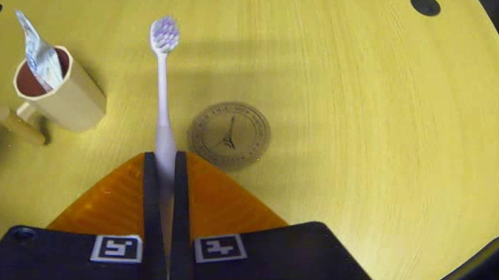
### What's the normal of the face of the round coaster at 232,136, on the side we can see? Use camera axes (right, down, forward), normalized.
[0.00, -0.30, -0.95]

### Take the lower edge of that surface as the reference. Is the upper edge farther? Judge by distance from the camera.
Yes.

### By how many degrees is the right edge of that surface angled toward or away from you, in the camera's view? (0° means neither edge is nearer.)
3 degrees toward.

